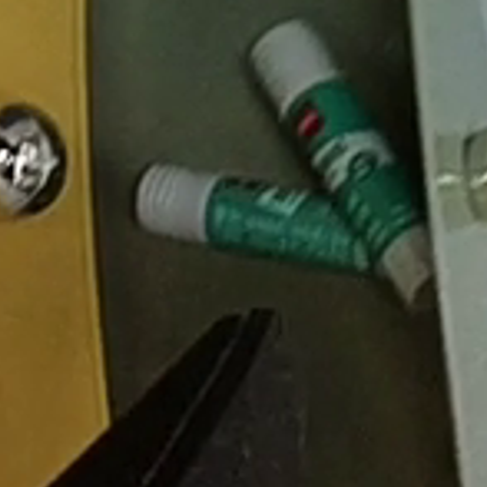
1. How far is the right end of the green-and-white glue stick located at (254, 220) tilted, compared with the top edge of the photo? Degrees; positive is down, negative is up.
13
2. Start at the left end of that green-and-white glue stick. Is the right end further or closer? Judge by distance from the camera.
closer
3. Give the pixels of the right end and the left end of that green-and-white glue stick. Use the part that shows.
(374, 246) and (135, 190)
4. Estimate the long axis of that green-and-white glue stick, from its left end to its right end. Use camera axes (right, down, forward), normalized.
[0.86, 0.20, -0.48]
